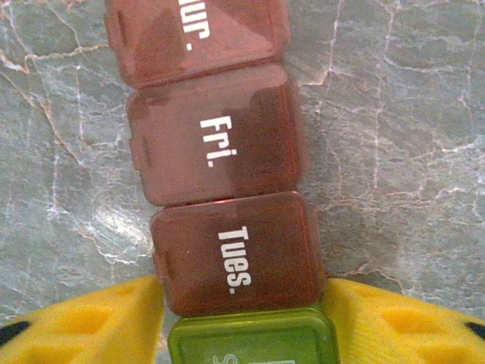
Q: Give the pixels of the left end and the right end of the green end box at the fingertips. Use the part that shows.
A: 168,341 and 335,332
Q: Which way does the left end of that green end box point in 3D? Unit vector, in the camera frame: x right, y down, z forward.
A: [-0.99, 0.10, 0.10]
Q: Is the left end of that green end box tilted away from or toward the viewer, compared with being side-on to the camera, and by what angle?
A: away by 7°
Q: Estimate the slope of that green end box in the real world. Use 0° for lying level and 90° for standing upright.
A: 3°
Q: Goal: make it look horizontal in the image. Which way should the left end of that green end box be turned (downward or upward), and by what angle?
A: turn it up by 3°
